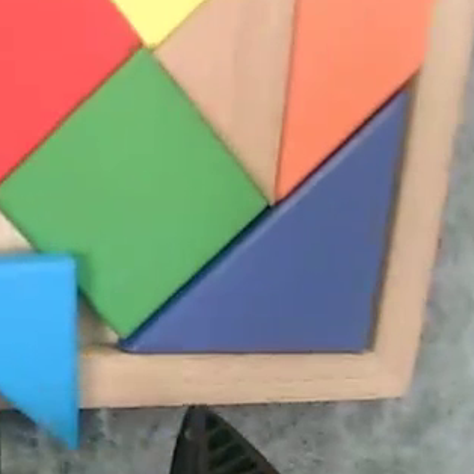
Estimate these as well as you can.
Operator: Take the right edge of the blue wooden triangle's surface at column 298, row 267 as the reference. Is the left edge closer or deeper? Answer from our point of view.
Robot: closer
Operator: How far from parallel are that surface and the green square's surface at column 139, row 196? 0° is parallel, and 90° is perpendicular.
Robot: 2 degrees
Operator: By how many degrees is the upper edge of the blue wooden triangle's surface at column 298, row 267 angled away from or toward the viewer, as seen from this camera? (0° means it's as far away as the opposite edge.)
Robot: 11 degrees toward
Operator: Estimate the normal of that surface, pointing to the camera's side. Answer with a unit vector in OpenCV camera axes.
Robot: x=0.43, y=0.12, z=-0.89
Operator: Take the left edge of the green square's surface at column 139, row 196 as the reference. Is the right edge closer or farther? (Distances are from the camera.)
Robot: farther
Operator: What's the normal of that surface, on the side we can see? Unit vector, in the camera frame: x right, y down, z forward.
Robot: x=0.42, y=0.14, z=-0.90
